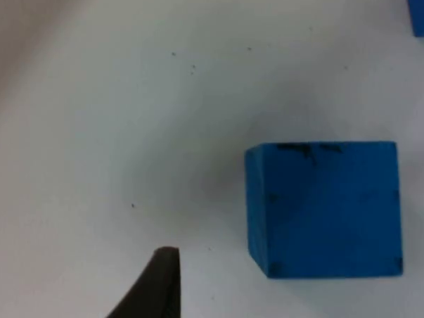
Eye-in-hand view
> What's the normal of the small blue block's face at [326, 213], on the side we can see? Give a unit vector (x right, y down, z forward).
x=0.06, y=-0.06, z=-1.00
